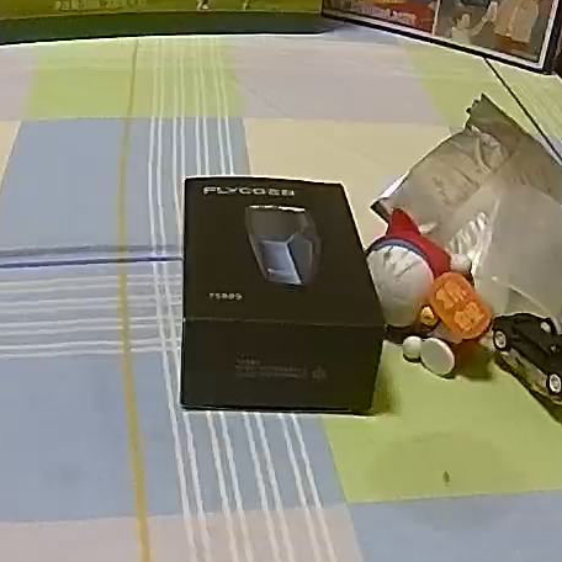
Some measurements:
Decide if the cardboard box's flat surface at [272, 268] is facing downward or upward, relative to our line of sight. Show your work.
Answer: Normal (right, down, forward): (0.12, -0.83, -0.54)
Result: Up.
